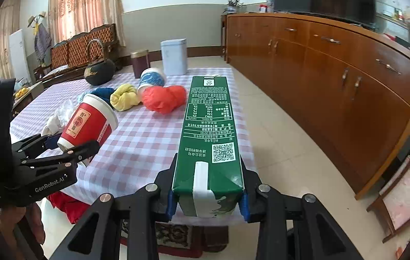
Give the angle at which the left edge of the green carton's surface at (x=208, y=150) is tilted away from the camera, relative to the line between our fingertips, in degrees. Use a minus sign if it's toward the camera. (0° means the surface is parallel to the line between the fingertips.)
1
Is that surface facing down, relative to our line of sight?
No.
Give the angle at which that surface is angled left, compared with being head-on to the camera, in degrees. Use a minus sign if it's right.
0
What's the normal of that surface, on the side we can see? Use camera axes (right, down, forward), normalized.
(-0.02, -0.65, -0.76)
